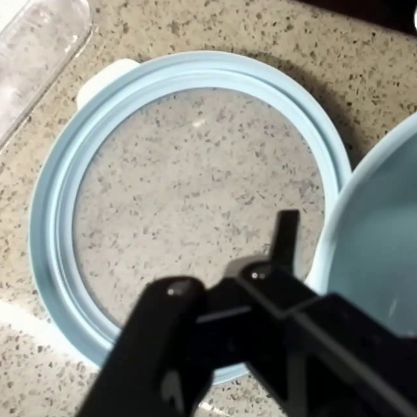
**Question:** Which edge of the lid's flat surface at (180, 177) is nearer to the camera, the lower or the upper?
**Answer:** The lower edge

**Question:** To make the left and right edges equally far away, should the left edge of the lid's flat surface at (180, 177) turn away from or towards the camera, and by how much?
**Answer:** Turn it towards the camera by 24 deg

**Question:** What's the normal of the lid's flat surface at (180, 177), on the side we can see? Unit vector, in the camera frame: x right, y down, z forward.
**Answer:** [-0.35, -0.17, -0.92]

